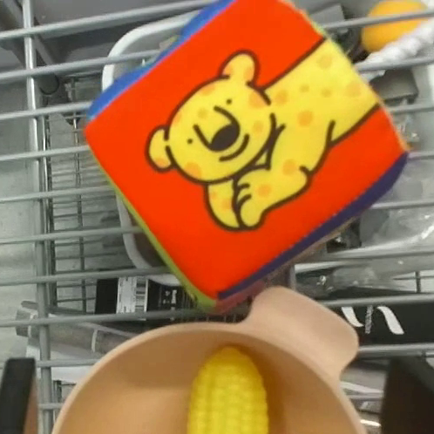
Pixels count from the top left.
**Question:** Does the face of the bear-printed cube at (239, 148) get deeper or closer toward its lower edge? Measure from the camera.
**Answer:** closer

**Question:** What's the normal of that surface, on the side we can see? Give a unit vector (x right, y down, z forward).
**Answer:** x=-0.01, y=-0.17, z=-0.99

